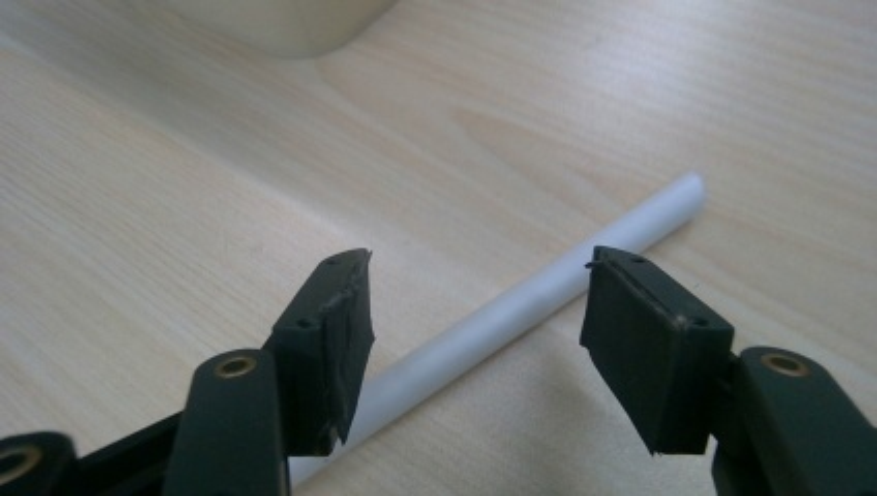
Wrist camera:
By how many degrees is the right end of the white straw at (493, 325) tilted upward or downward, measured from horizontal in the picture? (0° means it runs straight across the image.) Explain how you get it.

Ends: right (702, 181); left (285, 468)
Result: 35 deg up

